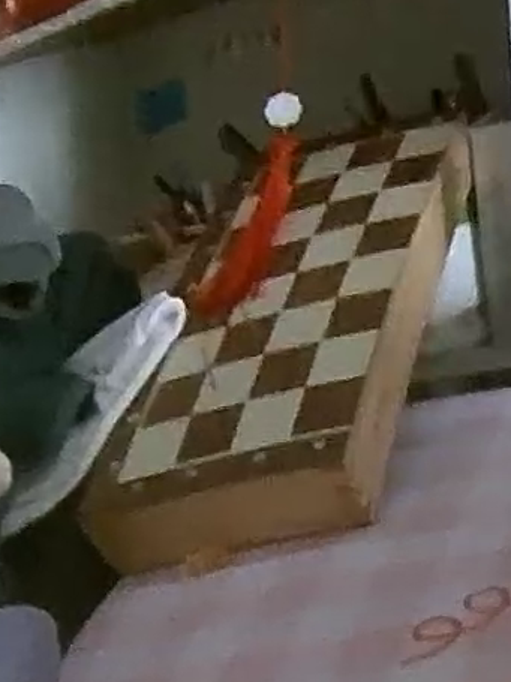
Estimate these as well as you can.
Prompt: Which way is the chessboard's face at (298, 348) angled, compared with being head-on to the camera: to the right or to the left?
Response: left

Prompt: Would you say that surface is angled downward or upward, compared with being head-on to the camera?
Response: up

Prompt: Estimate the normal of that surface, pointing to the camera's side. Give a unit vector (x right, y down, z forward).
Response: (-0.40, -0.72, -0.57)

